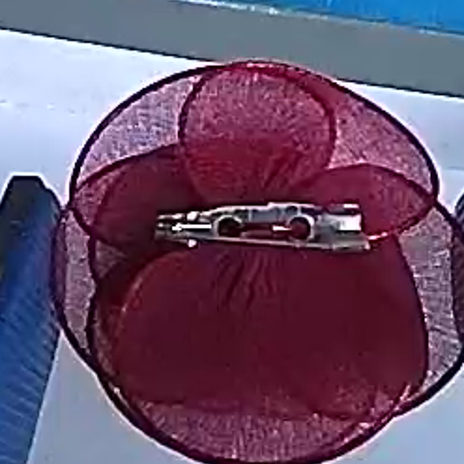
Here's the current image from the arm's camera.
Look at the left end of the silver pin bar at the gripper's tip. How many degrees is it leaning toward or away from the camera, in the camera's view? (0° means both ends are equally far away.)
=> away by 2°
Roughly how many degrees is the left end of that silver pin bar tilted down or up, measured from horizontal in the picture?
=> up by 1°
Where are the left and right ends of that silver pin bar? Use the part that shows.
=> 152,224 and 377,226
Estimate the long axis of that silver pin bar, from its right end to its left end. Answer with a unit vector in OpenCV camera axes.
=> x=-1.00, y=-0.01, z=0.06
